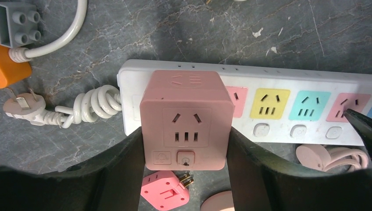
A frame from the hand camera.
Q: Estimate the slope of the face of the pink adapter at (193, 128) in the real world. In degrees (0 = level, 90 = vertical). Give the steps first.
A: Normal (right, down, forward): (0.03, 0.45, -0.89)
Up: (0.02, 0.48, -0.88)
Result: 2°
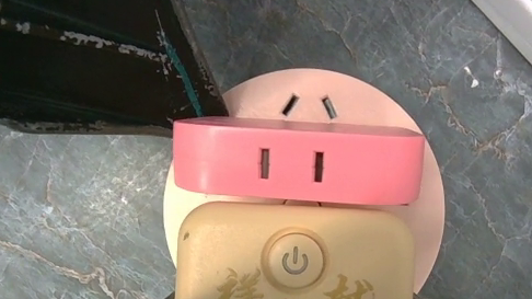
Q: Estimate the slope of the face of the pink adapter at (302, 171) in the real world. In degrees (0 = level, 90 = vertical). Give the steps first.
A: Normal (right, down, forward): (-0.09, -0.10, -0.99)
Up: (-0.10, -0.09, -0.99)
Result: 1°
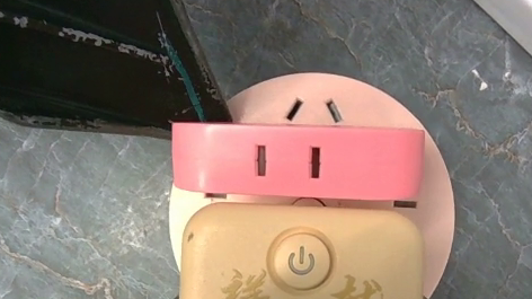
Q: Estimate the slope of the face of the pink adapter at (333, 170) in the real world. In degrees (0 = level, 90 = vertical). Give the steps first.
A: Normal (right, down, forward): (-0.22, -0.15, -0.96)
Up: (-0.17, -0.15, -0.97)
Result: 3°
